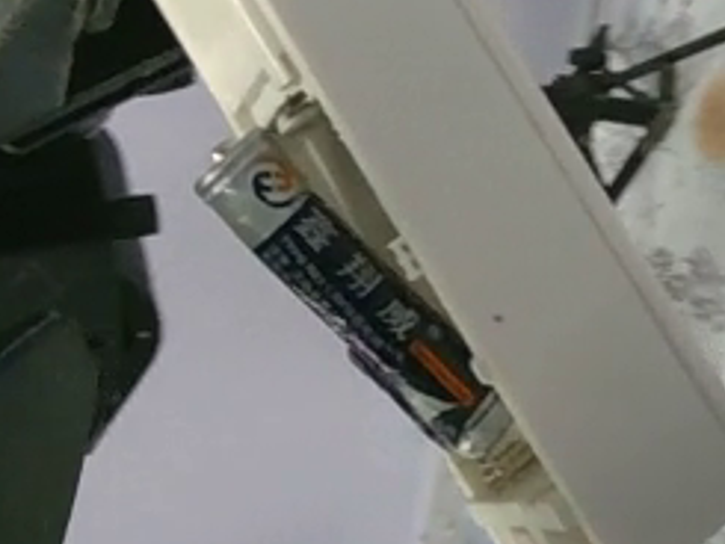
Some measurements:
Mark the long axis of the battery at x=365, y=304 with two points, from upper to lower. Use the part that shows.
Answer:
x=220, y=146 and x=512, y=463
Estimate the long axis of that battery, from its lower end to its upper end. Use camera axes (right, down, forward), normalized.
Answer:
[-0.67, -0.73, -0.08]
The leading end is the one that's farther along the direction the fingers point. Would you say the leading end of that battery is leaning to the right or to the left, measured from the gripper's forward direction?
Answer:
left
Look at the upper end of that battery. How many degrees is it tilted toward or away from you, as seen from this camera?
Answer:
6° toward
